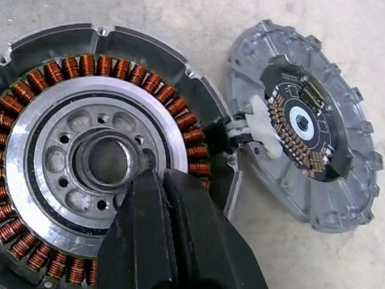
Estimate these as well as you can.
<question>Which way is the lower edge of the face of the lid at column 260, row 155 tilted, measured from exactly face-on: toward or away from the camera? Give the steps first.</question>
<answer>Normal (right, down, forward): x=0.61, y=-0.30, z=-0.74
Result: Toward</answer>
